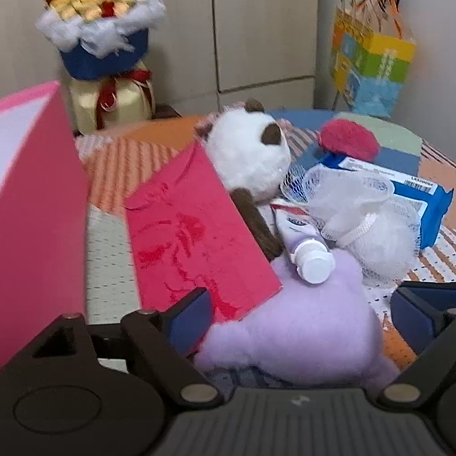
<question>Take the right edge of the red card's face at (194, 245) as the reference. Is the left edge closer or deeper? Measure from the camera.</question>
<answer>deeper</answer>
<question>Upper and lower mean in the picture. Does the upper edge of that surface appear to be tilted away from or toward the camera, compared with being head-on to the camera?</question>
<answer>away</answer>
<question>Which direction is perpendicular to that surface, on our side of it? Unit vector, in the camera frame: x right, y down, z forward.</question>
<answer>x=-0.53, y=-0.54, z=-0.66</answer>
